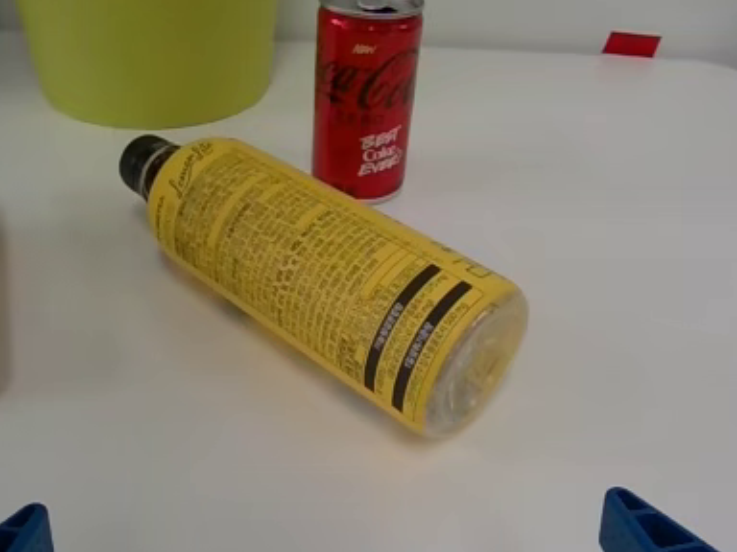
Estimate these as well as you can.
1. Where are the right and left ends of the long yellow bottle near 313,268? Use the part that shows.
499,380 and 123,154
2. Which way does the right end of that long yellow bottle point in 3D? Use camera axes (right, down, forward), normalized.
(0.75, 0.43, -0.50)
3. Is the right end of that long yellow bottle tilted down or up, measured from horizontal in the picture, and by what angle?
Down by 31°.
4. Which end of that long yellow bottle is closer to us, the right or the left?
The right end.
